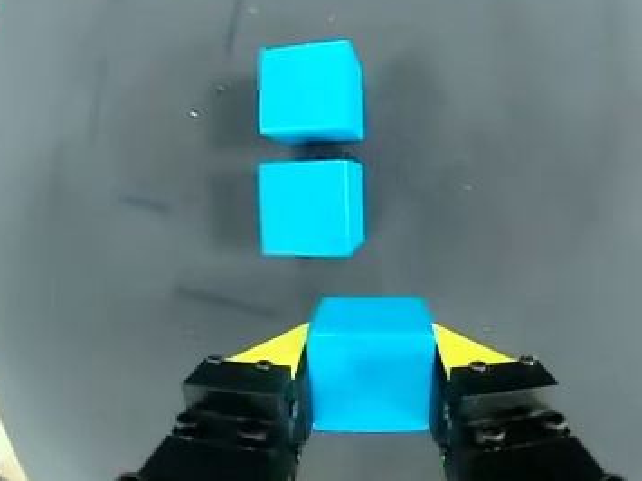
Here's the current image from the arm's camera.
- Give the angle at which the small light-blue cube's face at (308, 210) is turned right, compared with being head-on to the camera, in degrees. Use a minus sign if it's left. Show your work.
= Normal (right, down, forward): (-0.25, 0.15, -0.96)
Result: -16
